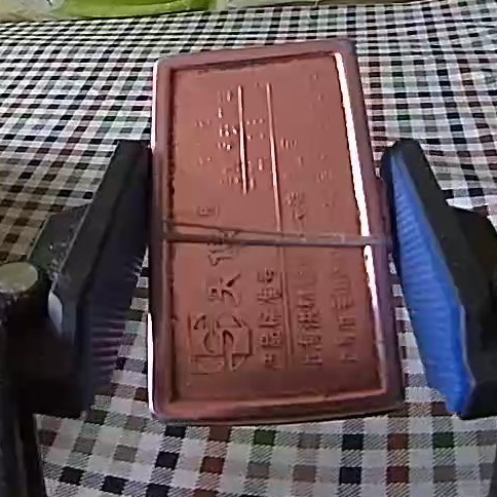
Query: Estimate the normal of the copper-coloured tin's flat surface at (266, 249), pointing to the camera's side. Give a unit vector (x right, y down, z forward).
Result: (-0.10, -0.28, -0.95)
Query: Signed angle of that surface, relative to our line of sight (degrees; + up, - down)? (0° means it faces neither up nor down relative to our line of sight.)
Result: 16
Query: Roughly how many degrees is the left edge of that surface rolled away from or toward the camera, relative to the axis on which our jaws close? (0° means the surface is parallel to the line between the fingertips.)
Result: Away by 5 degrees.
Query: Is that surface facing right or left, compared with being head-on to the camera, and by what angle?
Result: Left by 5 degrees.
